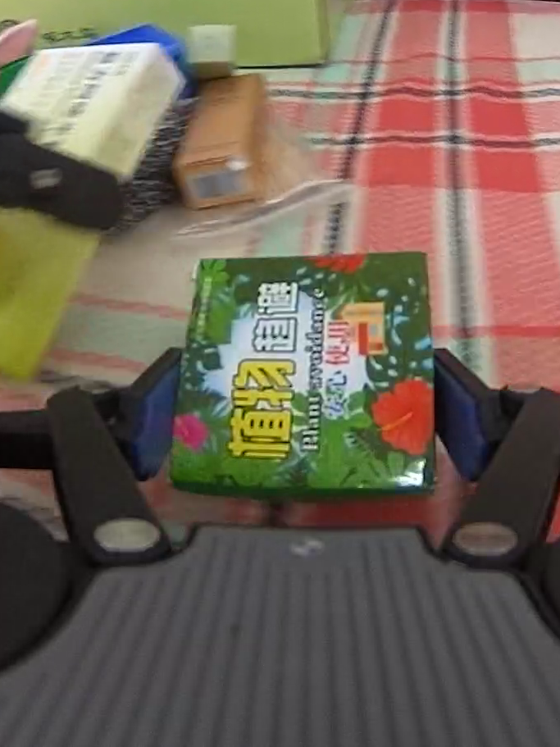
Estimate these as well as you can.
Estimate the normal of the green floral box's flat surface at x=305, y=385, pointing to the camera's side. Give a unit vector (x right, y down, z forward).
[-0.14, -0.35, -0.93]
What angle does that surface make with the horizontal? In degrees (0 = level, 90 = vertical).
17 deg
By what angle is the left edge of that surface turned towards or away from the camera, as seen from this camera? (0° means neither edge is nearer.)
away from the camera by 6 deg
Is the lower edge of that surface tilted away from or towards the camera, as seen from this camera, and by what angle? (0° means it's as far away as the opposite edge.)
towards the camera by 19 deg
